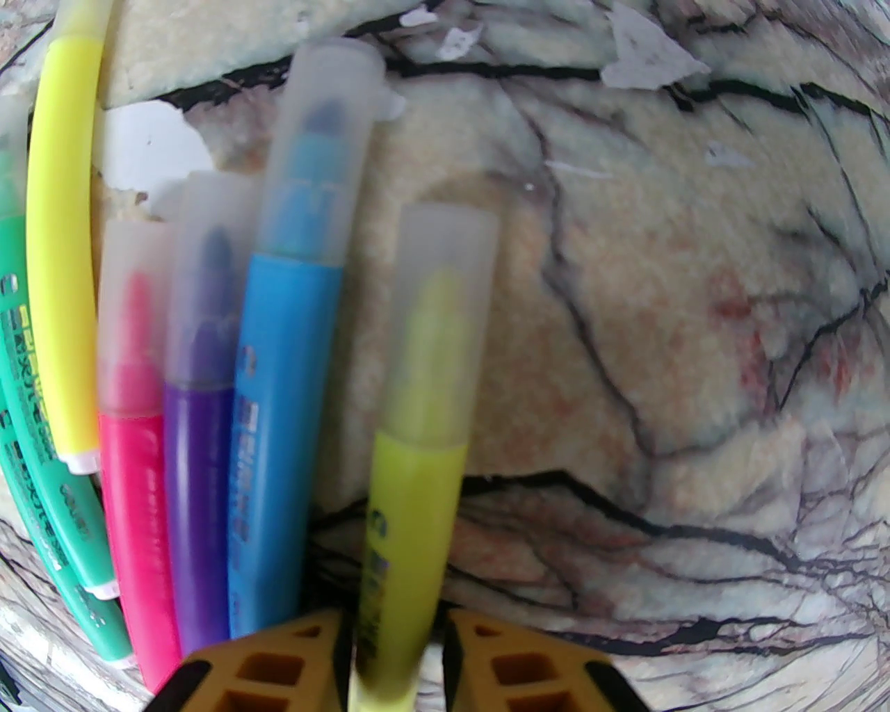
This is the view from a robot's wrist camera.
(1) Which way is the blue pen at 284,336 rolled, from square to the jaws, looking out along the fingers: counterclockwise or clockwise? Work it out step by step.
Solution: Ends: upper 343,37; lower 263,640
Axis, lower to upper (right, down, forward): [0.19, -0.97, -0.15]
Fingers: [-0.08, -0.45, 0.89]
Result: clockwise
